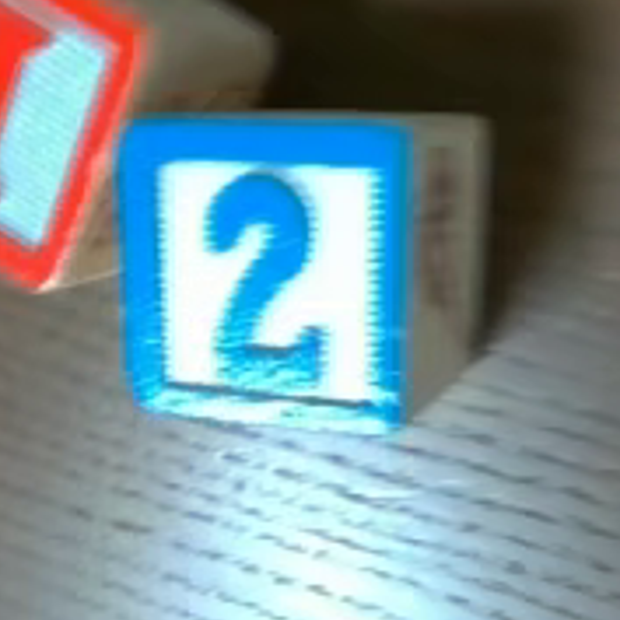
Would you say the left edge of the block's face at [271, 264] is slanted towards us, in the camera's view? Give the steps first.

Normal (right, down, forward): (-0.38, 0.20, -0.91)
Result: no

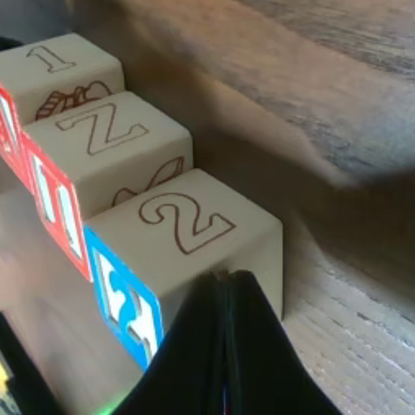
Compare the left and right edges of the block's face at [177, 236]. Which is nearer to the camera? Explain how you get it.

Normal (right, down, forward): (-0.08, -0.78, -0.62)
Result: right

